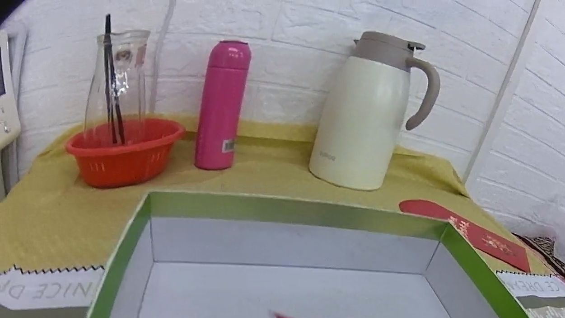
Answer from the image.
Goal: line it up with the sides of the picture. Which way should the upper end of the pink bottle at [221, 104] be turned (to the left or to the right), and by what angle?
turn it to the left by 8 degrees
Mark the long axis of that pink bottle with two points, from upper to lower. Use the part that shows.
[232, 40] and [215, 169]
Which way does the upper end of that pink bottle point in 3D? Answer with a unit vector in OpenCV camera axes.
x=0.12, y=-0.96, z=-0.27
